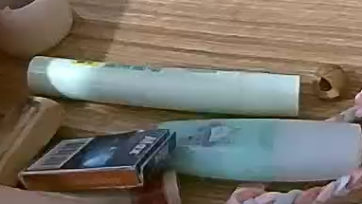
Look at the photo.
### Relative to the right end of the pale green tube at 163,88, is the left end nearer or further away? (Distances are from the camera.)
Further away

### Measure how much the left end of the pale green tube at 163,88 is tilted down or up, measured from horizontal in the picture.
Up by 5°

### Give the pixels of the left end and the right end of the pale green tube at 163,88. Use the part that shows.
27,73 and 299,98

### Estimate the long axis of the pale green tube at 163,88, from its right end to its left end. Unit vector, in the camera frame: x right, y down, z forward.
x=-0.97, y=-0.08, z=0.24

